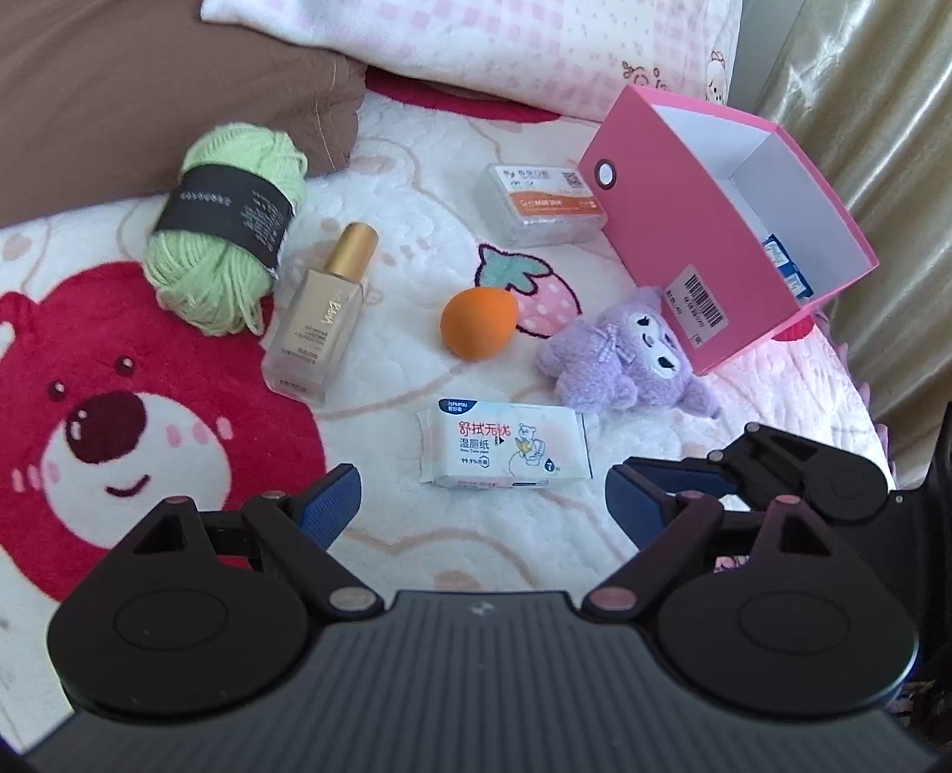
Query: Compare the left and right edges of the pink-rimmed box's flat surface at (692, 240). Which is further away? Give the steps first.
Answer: Normal (right, down, forward): (-0.88, 0.29, -0.38)
Result: Left
